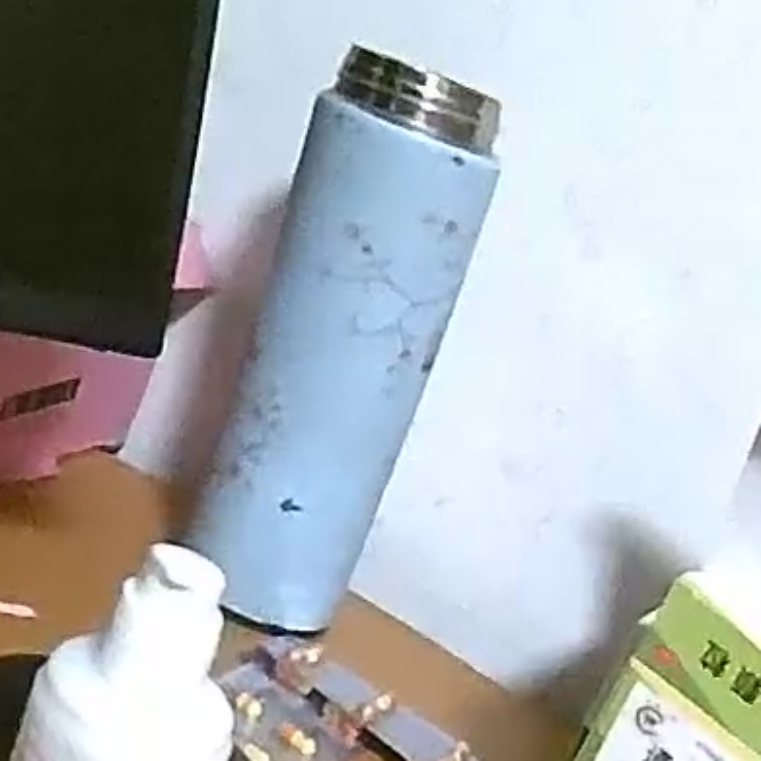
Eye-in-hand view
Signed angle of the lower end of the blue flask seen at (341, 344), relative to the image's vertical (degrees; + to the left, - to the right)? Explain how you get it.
Ends: lower (246, 620); upper (423, 68)
Result: 18

